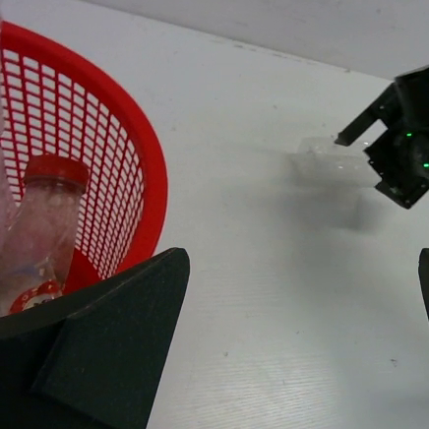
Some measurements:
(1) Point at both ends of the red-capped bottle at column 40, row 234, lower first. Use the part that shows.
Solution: column 16, row 317 and column 62, row 157
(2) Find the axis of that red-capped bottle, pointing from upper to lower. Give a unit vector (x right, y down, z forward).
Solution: (-0.16, 0.96, -0.22)
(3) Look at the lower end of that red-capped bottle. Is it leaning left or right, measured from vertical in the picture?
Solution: left
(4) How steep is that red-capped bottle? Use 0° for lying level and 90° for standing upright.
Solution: 21°
